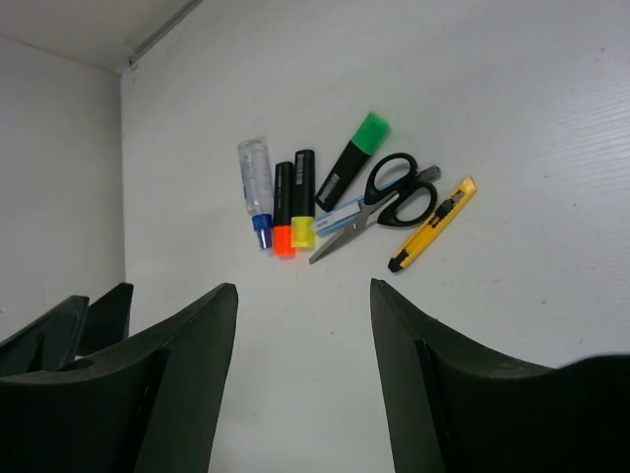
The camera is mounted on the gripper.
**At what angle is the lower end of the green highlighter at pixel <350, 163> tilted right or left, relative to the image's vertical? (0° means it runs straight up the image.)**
35 degrees left

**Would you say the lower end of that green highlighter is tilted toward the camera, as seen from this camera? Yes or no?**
no

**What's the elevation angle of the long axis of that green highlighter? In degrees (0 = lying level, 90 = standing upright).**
2 degrees

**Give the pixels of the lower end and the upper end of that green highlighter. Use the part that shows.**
<319, 206> and <382, 118>

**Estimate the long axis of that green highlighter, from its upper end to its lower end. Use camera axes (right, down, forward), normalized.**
(-0.53, 0.73, 0.44)

